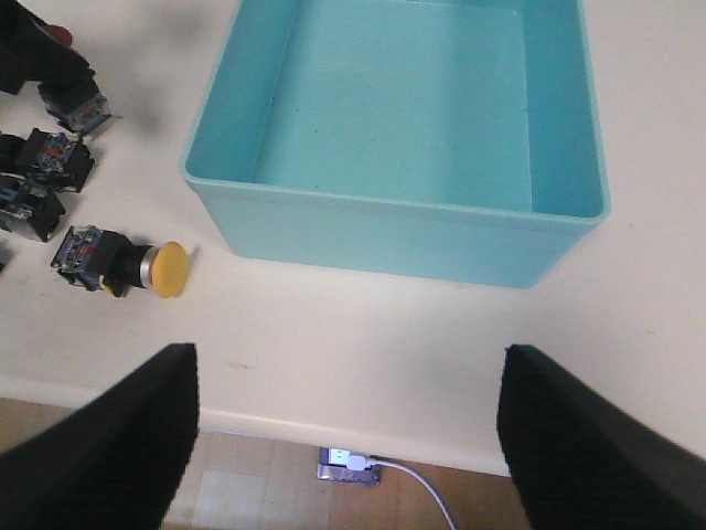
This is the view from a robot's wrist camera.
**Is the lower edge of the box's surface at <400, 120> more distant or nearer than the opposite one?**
Nearer.

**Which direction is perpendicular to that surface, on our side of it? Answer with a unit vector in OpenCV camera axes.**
[0.01, -0.46, -0.89]

